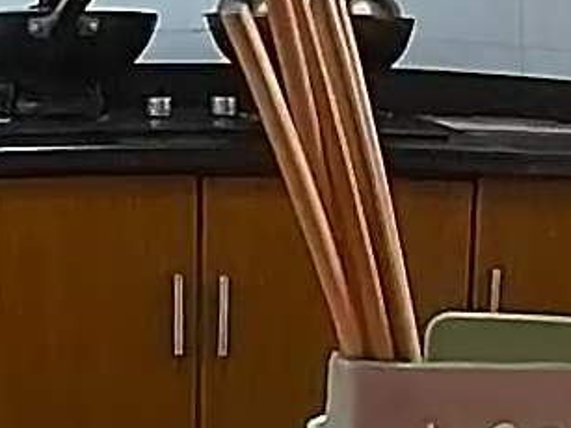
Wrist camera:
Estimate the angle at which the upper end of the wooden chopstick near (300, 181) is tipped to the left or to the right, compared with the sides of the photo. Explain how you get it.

Ends: upper (236, 8); lower (358, 357)
Result: Left by 19 degrees.

